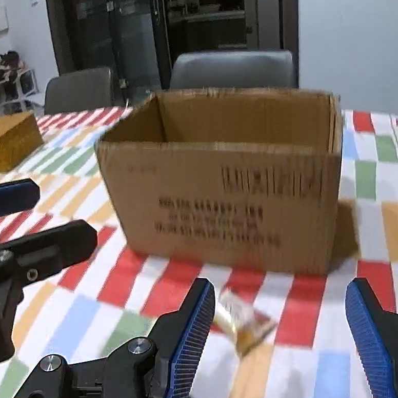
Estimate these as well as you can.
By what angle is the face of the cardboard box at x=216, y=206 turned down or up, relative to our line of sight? 42° down
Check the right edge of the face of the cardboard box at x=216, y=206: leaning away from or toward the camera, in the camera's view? toward
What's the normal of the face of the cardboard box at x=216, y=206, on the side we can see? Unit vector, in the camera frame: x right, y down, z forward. x=-0.34, y=0.62, z=-0.71
